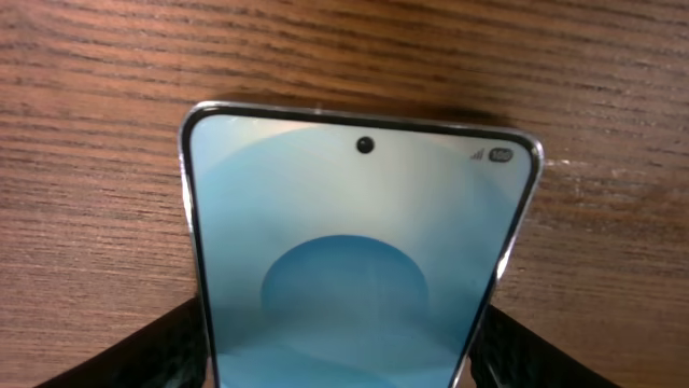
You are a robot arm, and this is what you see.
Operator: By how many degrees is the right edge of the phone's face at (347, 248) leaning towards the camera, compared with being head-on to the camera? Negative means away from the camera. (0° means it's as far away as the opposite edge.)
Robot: -1
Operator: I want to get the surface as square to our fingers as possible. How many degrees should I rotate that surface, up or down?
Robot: Turn it 1° up
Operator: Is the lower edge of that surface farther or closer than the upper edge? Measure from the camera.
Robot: Farther
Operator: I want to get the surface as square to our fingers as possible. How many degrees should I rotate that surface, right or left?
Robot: Turn it 1° left
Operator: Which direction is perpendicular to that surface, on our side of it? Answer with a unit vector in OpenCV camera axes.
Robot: x=0.01, y=0.45, z=-0.89
